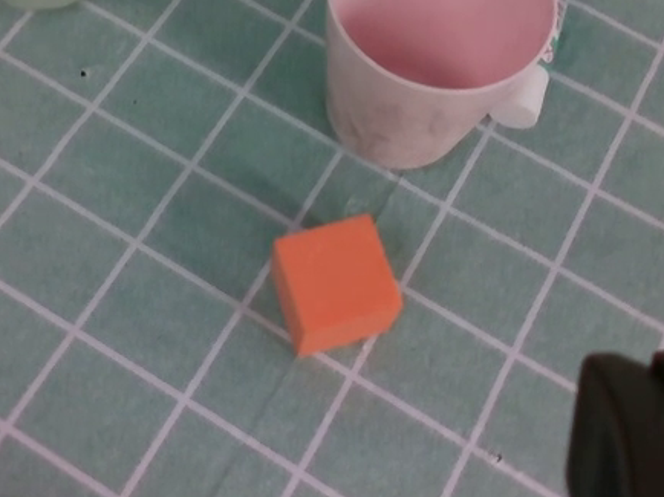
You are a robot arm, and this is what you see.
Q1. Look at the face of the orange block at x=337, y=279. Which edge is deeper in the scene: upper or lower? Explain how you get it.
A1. Normal (right, down, forward): x=0.13, y=-0.30, z=-0.94
Result: Upper

